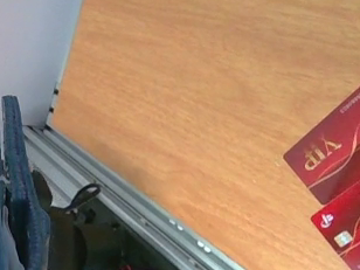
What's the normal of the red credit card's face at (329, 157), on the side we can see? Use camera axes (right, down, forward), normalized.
[-0.70, -0.09, -0.71]
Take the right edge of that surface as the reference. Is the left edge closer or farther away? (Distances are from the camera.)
Farther away.
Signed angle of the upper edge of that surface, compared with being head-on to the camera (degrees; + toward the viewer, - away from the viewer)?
-5
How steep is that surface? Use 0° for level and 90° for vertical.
1 degree.
